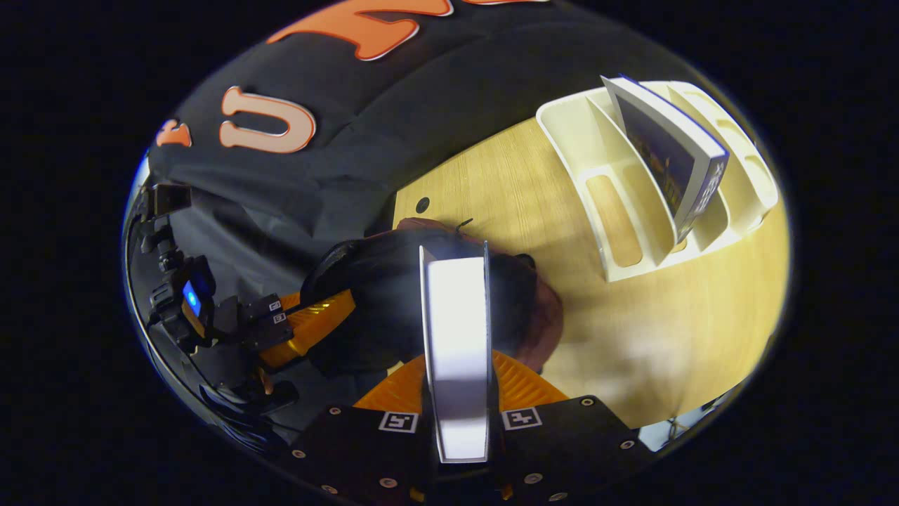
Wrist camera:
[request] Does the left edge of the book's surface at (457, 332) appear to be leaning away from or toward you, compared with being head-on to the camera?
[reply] away from me
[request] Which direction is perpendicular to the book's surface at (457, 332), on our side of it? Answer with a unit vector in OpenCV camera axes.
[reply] x=-0.21, y=-0.18, z=-0.96
